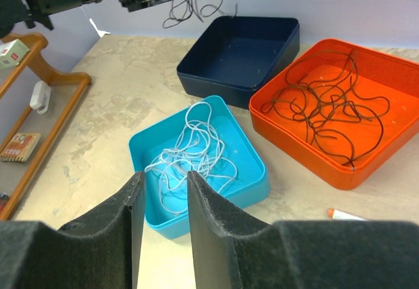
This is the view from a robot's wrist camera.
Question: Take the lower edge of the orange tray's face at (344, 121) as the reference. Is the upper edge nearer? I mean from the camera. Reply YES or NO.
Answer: NO

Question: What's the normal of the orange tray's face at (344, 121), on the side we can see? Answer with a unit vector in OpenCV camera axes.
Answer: [-0.25, -0.54, -0.80]

